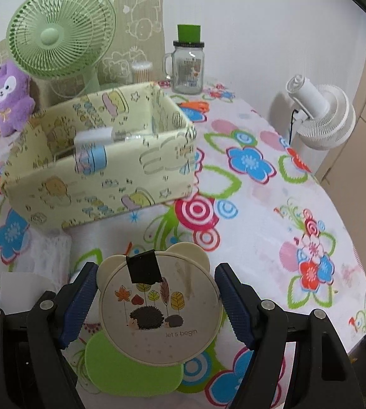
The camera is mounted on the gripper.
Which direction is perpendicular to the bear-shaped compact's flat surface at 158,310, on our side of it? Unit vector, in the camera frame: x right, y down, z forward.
x=0.06, y=-0.34, z=-0.94

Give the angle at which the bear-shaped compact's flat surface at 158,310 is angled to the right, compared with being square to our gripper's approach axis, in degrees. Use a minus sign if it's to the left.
-5

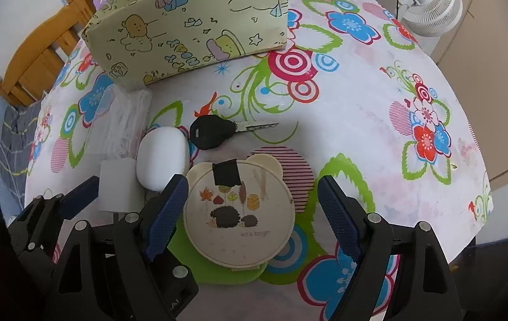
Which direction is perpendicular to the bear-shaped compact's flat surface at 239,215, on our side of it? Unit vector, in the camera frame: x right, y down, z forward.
x=-0.07, y=-0.35, z=-0.93

